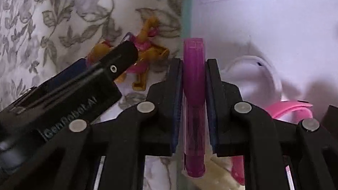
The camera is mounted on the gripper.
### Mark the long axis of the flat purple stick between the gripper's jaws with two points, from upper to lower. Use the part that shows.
194,37 and 194,177

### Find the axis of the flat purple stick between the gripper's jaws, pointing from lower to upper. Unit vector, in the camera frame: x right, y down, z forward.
[-0.01, -0.97, -0.26]

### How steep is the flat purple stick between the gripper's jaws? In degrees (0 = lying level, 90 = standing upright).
13 deg.

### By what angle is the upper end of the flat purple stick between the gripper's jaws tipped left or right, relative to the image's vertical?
0 deg.

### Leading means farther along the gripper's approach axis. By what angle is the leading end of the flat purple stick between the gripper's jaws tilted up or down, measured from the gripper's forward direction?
Up by 67 deg.

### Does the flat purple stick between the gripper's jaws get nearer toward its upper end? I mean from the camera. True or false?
True.

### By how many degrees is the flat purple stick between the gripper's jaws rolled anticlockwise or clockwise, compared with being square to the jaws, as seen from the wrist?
0 deg.

